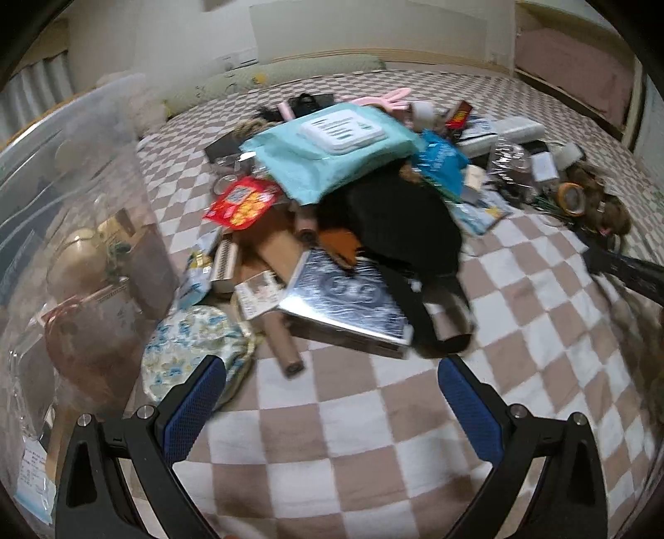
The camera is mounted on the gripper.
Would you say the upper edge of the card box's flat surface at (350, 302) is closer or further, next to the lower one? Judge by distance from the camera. further
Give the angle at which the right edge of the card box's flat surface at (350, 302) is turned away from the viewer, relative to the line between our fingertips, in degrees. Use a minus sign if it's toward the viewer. -3
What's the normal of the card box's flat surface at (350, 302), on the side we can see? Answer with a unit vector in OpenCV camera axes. (-0.04, -0.56, -0.83)
